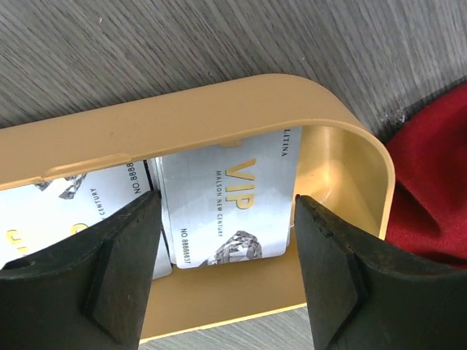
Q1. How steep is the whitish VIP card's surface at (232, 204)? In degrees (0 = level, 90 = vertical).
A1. 2 deg

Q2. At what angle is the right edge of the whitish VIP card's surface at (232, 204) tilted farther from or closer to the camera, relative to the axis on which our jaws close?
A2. farther by 7 deg

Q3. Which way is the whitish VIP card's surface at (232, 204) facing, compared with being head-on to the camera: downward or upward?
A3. down

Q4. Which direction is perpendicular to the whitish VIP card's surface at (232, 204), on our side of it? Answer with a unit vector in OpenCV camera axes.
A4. (0.12, 0.64, -0.76)

